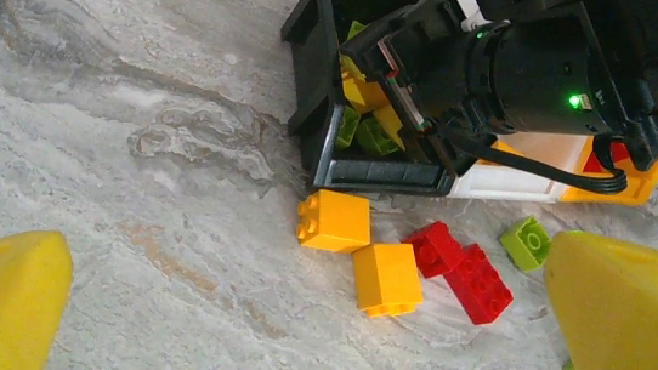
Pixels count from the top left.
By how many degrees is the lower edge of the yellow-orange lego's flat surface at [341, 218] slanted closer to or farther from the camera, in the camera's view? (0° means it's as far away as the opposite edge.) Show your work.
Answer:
Normal (right, down, forward): [0.42, -0.30, -0.86]
Result: 16 deg closer.
